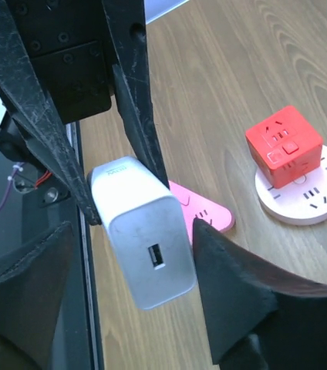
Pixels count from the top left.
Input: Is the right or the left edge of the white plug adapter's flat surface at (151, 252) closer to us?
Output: left
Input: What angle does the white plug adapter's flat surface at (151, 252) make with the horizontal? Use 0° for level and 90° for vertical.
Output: 58°
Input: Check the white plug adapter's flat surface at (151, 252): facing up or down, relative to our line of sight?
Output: down
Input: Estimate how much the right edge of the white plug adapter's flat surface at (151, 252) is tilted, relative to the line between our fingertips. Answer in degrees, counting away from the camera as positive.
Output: 16
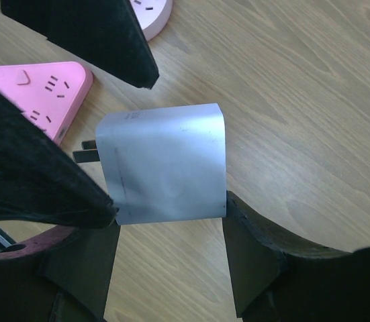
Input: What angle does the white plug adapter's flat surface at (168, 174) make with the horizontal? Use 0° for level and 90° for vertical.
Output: 21°
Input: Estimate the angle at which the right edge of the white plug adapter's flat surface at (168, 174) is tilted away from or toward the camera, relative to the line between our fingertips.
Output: 1° toward
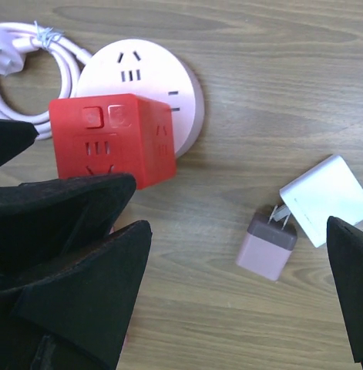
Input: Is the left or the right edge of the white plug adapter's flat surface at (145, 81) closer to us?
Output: right
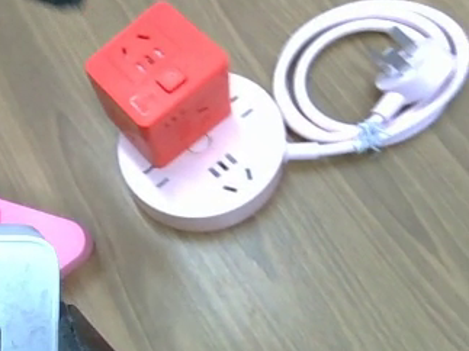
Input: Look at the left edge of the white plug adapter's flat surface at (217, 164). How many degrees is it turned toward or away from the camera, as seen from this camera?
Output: 3° away
